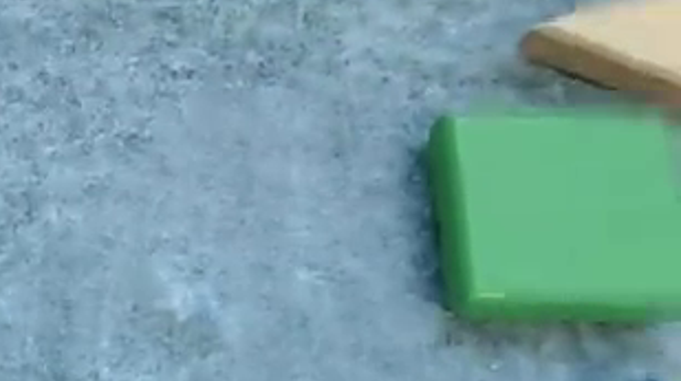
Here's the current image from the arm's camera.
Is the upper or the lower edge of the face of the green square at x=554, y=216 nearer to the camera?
lower
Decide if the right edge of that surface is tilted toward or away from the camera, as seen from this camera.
away
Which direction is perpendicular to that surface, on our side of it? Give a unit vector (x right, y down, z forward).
(0.25, -0.44, -0.86)
